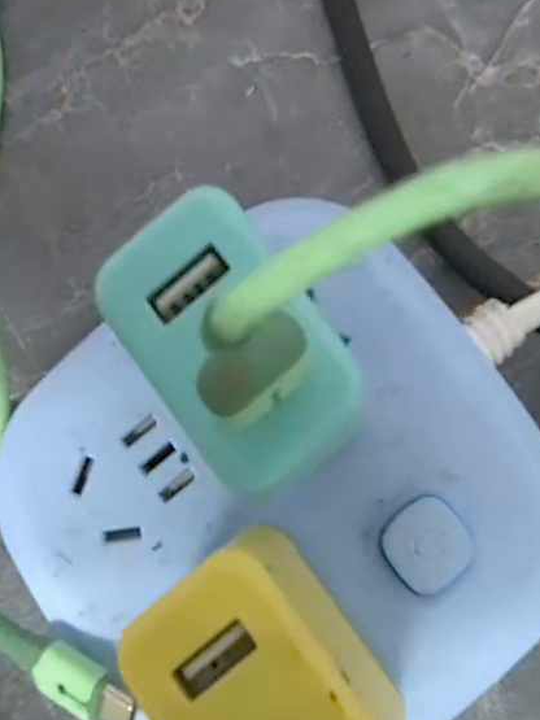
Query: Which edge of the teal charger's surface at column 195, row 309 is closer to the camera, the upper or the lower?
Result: Lower
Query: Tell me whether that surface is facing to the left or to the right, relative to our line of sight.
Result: Left
